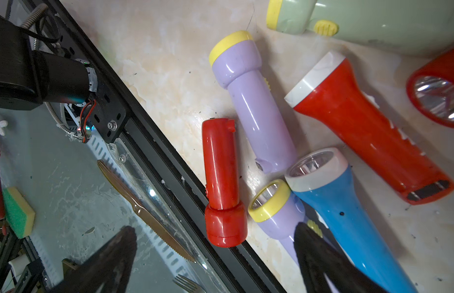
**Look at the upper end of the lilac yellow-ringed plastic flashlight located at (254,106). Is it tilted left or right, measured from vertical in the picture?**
left

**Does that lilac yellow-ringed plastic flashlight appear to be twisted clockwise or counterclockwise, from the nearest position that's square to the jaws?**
counterclockwise

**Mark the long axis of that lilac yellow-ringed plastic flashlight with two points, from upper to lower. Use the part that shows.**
(224,37) and (282,170)

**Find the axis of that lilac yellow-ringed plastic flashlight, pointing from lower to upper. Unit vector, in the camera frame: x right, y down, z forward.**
x=-0.43, y=-0.90, z=-0.10

